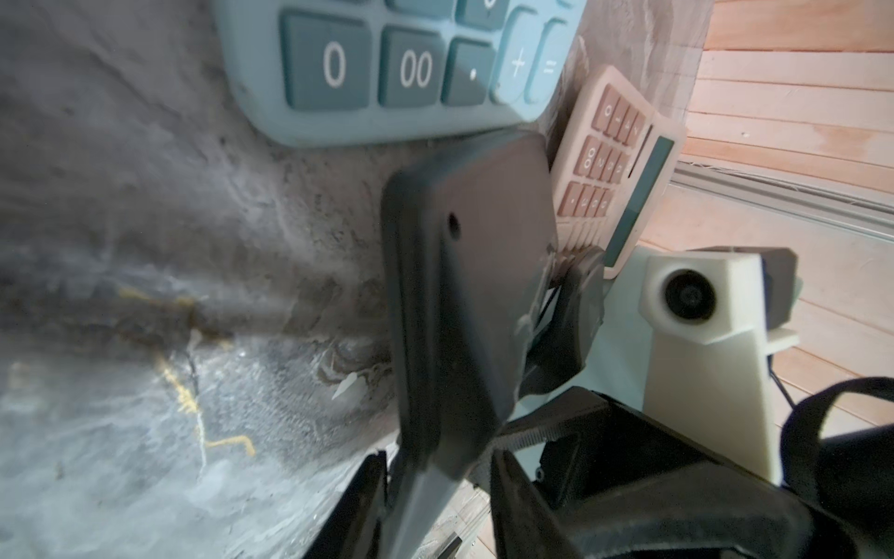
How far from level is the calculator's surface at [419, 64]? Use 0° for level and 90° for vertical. 5 degrees
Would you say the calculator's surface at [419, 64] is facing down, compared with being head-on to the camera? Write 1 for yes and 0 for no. 1
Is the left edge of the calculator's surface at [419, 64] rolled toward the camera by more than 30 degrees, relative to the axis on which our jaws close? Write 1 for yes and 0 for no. 1
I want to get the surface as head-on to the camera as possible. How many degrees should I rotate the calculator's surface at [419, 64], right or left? turn it left by 41 degrees
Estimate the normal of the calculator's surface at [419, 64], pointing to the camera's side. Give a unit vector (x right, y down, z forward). (0.69, 0.52, -0.50)
